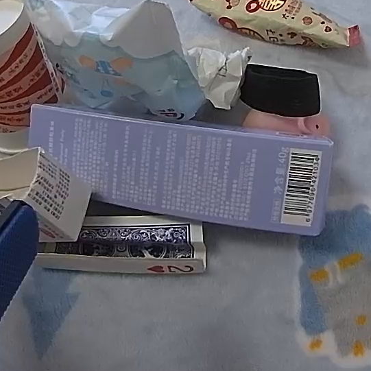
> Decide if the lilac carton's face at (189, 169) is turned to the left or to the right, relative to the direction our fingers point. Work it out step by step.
Normal (right, down, forward): x=-0.25, y=0.21, z=-0.94
Fingers: x=0.05, y=-0.47, z=0.88
Result: left
